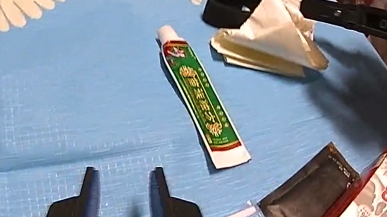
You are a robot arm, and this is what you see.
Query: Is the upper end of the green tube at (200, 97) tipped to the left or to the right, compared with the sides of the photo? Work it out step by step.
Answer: Ends: upper (162, 26); lower (234, 169)
Result: Left
